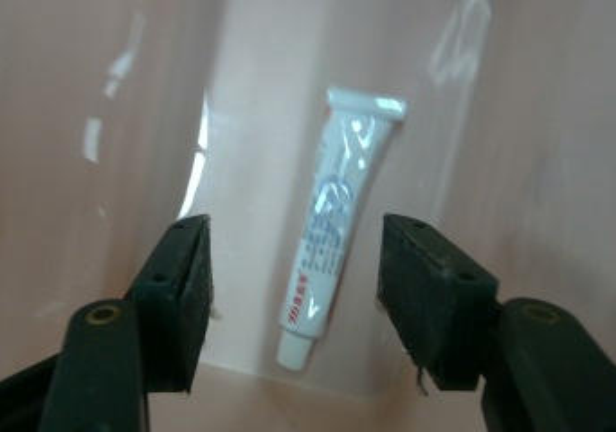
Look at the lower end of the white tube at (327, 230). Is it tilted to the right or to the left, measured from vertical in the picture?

Left

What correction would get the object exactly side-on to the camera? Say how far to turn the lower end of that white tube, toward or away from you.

Turn it 2 deg away from me

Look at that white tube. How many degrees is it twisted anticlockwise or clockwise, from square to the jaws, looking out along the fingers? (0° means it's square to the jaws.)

15 deg clockwise

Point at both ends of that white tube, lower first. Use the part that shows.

(291, 369) and (362, 90)

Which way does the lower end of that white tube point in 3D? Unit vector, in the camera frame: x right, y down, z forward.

(-0.25, 0.97, -0.06)

